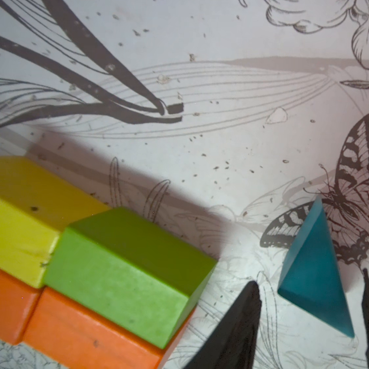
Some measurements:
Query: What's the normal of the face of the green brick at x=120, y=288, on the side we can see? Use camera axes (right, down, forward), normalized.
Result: (-0.49, 0.16, -0.85)
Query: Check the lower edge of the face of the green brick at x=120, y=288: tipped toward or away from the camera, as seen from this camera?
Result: Away from the camera
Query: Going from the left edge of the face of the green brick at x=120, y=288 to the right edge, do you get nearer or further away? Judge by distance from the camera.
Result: Nearer
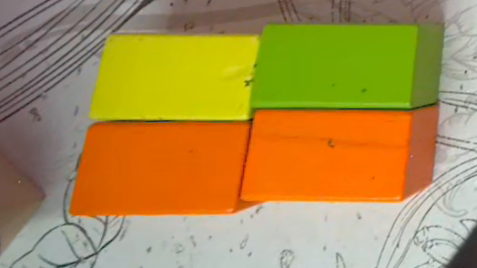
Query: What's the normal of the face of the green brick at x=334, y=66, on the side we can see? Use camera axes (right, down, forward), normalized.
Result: (-0.54, 0.04, -0.84)
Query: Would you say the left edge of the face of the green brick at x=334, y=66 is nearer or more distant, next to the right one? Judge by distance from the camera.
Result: More distant
